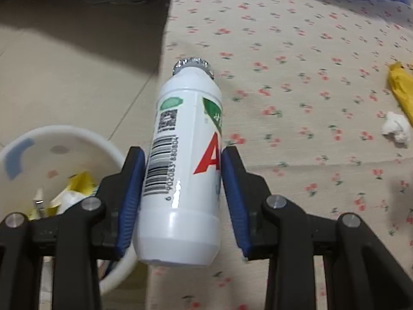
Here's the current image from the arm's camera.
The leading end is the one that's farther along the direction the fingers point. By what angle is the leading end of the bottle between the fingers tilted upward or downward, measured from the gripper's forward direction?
33° upward
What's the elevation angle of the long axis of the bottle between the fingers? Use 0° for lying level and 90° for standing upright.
5°
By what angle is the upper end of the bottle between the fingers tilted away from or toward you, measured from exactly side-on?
31° away from me
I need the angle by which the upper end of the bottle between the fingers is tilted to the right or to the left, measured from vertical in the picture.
5° to the right
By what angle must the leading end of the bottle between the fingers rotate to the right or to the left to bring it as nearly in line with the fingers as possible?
Turn it 5° to the left
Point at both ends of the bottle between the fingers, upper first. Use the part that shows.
(191, 57) and (175, 266)
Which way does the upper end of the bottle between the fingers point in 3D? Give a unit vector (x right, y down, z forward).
[0.02, -0.88, 0.47]
